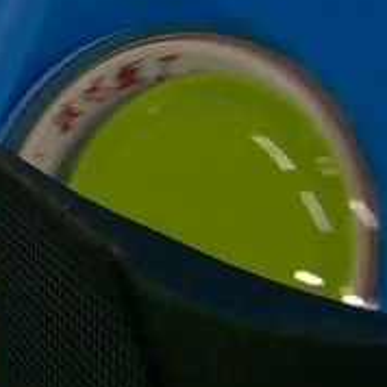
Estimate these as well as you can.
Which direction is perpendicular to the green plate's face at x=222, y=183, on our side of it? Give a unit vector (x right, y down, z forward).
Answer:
x=0.59, y=0.20, z=-0.78
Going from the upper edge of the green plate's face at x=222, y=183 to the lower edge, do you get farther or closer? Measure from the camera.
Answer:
Farther
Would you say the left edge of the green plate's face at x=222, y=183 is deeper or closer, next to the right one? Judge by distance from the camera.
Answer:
Closer
